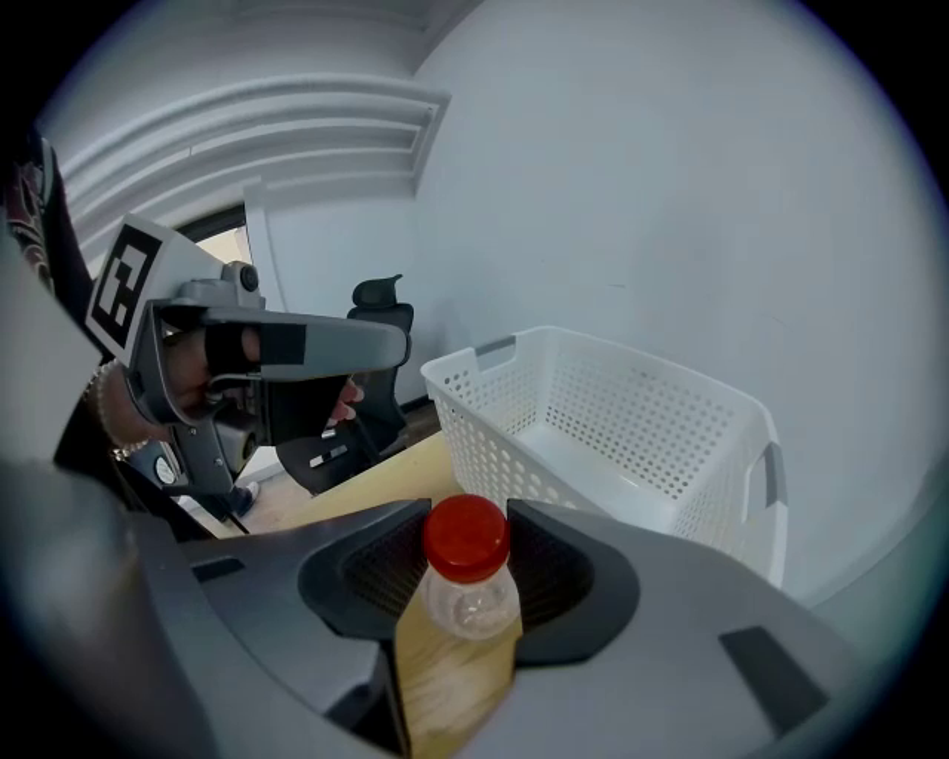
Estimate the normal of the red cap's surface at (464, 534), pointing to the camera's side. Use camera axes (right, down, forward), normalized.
x=-0.03, y=-0.74, z=-0.67
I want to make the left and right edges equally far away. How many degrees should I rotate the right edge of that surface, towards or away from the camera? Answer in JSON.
{"turn": "away", "degrees": 4}
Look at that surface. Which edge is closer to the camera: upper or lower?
lower
